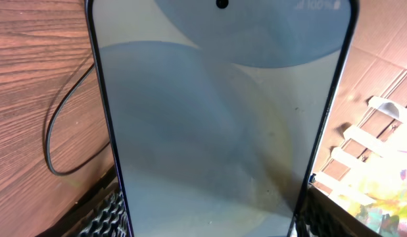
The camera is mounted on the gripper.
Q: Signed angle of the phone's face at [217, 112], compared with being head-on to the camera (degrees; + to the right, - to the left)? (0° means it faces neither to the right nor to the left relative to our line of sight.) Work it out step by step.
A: Normal (right, down, forward): [-0.06, 0.41, -0.91]
Result: 0
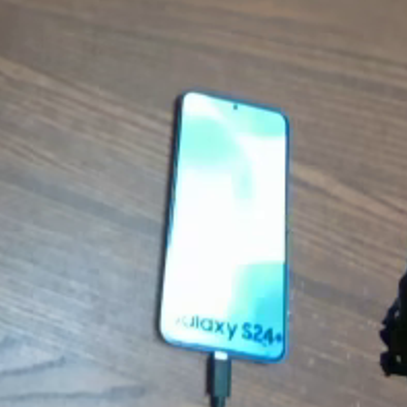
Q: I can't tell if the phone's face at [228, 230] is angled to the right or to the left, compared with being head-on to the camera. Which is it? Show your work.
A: Normal (right, down, forward): [0.36, -0.24, -0.90]
Result: Right
